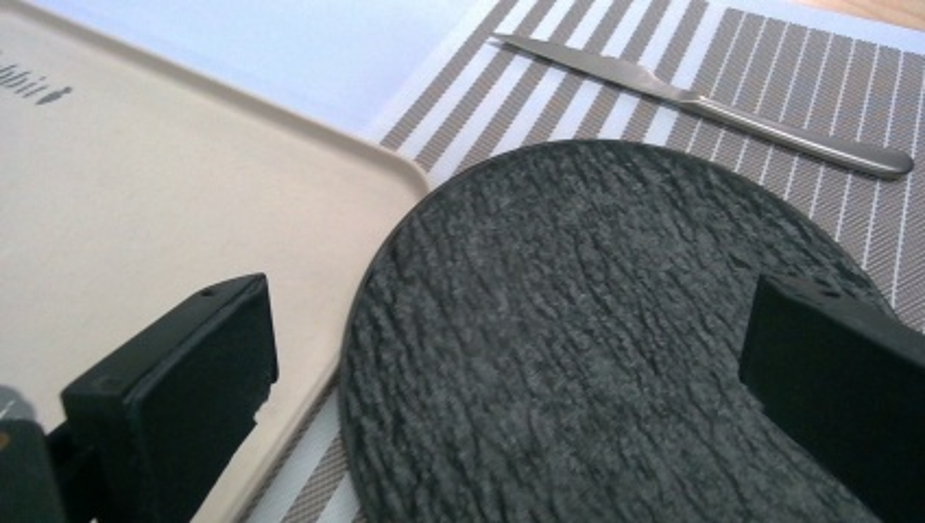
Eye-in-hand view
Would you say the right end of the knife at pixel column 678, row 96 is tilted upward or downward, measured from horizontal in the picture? Downward
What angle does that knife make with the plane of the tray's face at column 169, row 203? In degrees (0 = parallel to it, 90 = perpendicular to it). 1 degree
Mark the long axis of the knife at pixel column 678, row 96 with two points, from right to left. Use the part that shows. column 905, row 176 and column 495, row 31
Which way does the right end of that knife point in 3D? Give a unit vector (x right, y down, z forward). (0.84, 0.45, -0.31)
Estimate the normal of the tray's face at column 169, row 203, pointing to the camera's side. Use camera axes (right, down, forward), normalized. (-0.03, -0.49, -0.87)
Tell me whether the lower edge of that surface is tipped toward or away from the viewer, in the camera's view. Toward the viewer
